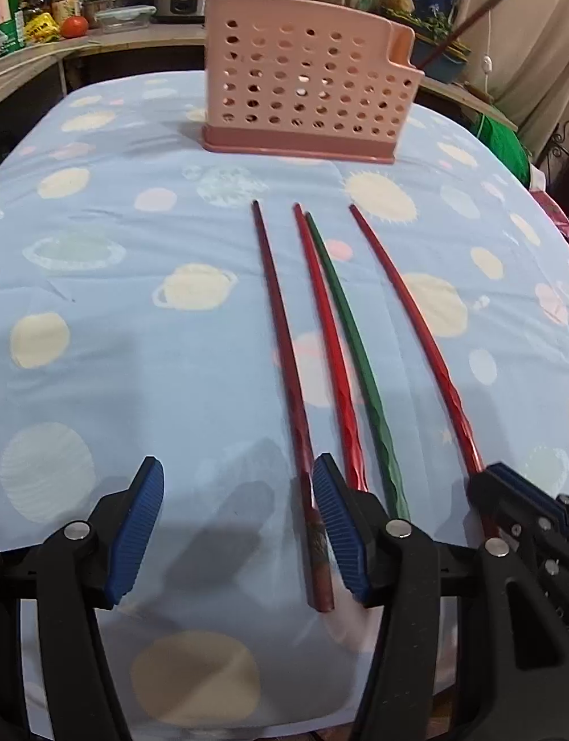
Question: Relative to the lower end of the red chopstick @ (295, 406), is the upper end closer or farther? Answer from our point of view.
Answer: farther

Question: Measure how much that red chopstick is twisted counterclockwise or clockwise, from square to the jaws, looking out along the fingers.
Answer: counterclockwise by 7 deg

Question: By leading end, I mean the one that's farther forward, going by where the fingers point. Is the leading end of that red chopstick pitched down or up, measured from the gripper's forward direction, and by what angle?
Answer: up by 48 deg

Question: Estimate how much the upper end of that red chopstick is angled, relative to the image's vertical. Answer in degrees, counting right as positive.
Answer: -9

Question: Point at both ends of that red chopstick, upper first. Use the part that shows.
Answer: (254, 201) and (323, 612)

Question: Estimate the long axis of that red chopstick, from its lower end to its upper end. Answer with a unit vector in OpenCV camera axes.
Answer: x=-0.15, y=-0.89, z=0.42

